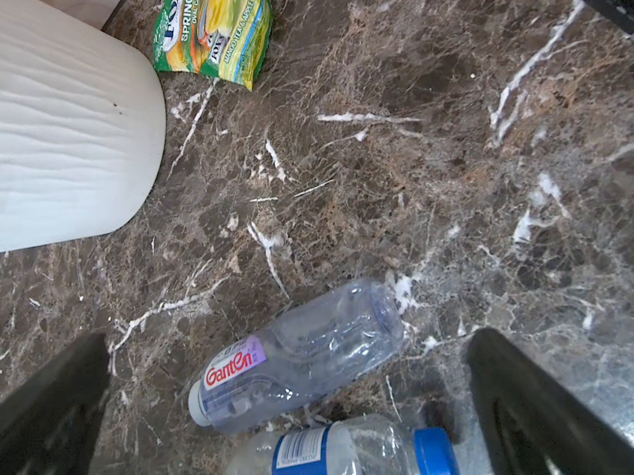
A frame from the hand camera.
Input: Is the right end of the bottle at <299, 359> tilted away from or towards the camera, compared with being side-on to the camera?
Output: Towards.
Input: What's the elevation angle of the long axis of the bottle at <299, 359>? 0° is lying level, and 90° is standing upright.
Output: 3°.
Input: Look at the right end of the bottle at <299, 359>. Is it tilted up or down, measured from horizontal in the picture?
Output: Up.
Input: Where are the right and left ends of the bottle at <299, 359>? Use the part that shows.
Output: <397, 305> and <191, 418>
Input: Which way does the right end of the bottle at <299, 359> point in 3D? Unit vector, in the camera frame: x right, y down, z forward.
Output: x=0.80, y=-0.49, z=-0.36
